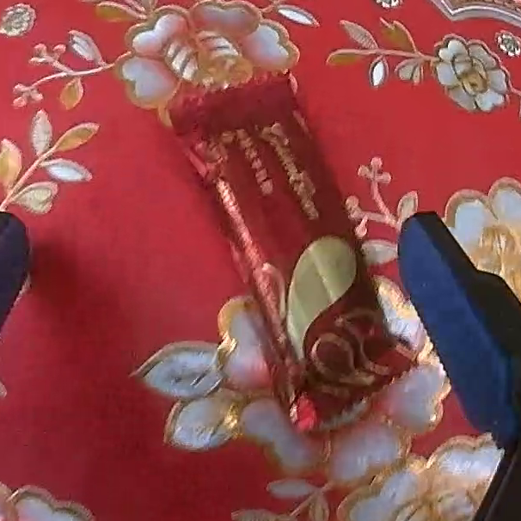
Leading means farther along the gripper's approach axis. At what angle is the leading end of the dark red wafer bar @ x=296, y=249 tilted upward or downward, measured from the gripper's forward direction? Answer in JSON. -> {"direction": "up", "degrees": 48}
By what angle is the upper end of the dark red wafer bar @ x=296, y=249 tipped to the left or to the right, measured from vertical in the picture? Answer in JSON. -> {"direction": "left", "degrees": 20}
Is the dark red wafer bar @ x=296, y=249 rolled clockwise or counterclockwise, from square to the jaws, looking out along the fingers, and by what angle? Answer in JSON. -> {"direction": "CCW", "degrees": 24}
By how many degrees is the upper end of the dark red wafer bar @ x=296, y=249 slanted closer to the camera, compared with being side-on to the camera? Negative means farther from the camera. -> -6
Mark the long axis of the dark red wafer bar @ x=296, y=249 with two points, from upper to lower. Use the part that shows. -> x=233, y=80 and x=357, y=416
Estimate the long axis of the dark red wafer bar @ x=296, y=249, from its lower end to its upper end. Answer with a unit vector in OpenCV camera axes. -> x=-0.33, y=-0.94, z=0.09
